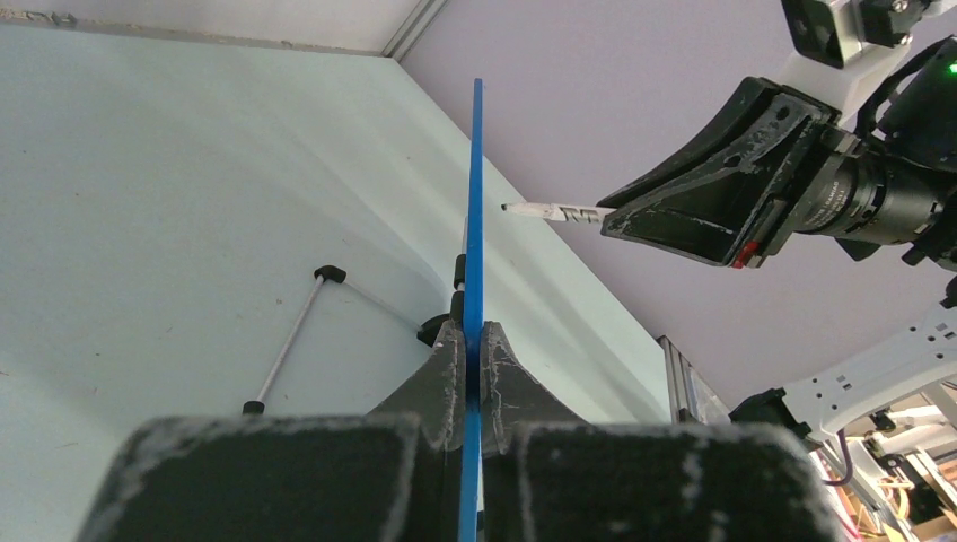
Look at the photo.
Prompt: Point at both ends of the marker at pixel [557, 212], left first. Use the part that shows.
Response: [501, 207] and [614, 217]

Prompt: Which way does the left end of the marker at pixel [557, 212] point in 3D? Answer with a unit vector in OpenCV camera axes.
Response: x=-0.99, y=-0.06, z=-0.13

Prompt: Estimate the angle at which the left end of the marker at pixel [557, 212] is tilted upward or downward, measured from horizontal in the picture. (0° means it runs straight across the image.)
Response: up by 5 deg

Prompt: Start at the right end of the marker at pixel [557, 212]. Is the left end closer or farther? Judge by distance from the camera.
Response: closer

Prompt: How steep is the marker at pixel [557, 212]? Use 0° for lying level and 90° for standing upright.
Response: 34 deg

